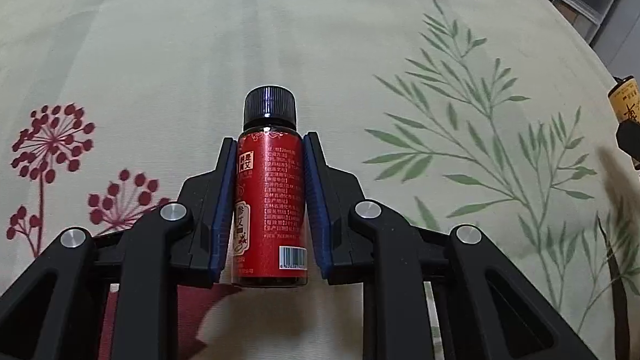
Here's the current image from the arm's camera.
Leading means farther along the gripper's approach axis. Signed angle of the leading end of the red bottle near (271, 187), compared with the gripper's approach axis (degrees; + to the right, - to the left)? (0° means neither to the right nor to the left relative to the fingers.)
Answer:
-1
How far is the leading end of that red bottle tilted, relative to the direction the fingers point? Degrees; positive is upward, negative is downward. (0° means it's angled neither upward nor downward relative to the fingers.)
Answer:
35
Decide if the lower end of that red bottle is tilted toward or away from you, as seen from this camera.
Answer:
Toward.
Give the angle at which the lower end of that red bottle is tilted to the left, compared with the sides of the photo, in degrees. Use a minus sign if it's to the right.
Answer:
-1
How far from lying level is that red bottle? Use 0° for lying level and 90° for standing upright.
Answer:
6°.
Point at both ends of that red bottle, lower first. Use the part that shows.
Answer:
(272, 287) and (269, 85)
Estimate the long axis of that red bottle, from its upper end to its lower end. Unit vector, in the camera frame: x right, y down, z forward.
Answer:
x=0.09, y=0.94, z=-0.33
